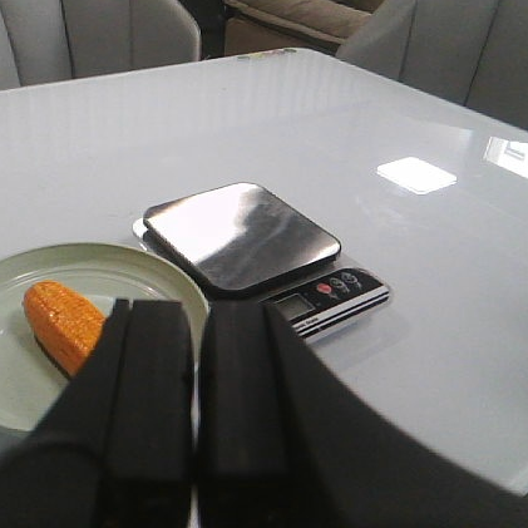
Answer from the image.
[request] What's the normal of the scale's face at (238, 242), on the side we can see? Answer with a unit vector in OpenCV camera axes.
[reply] [0.13, -0.80, -0.58]
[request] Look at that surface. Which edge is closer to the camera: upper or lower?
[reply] the lower edge
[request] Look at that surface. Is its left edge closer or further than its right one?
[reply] closer
